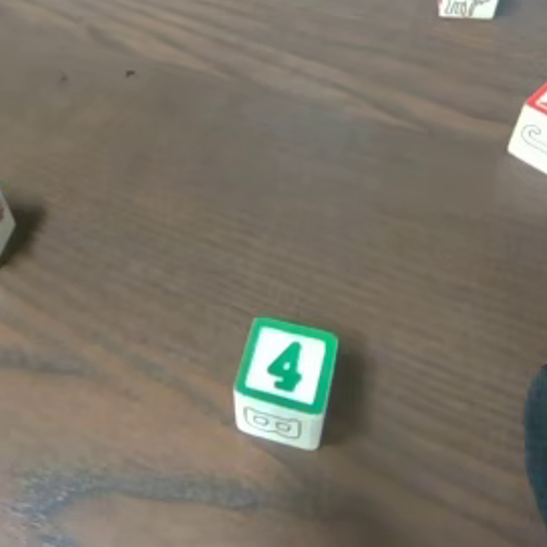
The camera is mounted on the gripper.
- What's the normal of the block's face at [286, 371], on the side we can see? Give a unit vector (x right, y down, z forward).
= (-0.01, -0.54, -0.84)
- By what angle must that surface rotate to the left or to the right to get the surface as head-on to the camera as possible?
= turn it left by 1°
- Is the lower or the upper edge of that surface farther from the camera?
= upper
